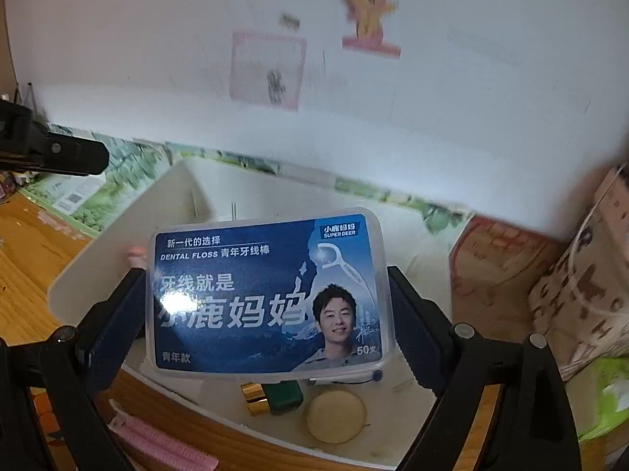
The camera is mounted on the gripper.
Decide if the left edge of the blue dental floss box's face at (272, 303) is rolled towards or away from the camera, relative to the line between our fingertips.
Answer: away from the camera
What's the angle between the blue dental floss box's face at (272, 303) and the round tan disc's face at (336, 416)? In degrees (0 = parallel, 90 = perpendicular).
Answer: 26°
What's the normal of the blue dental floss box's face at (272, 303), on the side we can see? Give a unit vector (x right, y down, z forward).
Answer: [0.02, -0.26, -0.97]
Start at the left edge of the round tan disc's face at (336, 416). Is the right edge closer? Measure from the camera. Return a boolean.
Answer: false
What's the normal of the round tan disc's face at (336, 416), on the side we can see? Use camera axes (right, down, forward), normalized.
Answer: [0.12, -0.65, -0.75]
